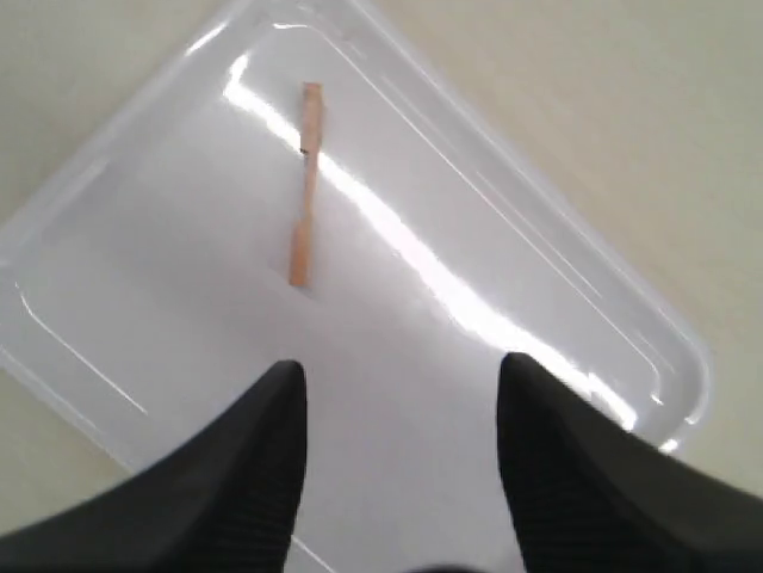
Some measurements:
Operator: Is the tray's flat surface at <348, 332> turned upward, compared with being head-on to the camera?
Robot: No.
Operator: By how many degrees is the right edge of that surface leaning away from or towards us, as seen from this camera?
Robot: 4 degrees away.
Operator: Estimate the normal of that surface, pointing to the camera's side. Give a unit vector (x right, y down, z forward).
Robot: [0.11, 0.11, -0.99]
